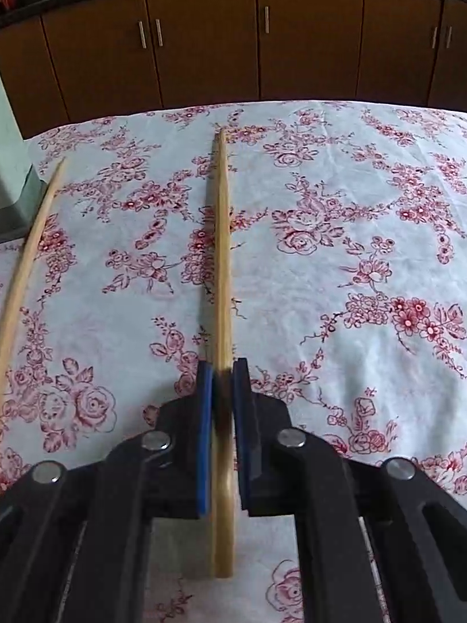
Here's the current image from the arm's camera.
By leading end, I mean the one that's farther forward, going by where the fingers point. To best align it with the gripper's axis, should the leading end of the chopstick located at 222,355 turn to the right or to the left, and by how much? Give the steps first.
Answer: Ends: upper 222,129; lower 223,577
Axis, lower to upper (right, down, forward): x=-0.02, y=-0.82, z=0.57
Fingers: x=-0.03, y=-0.33, z=0.94
Result: 0 deg
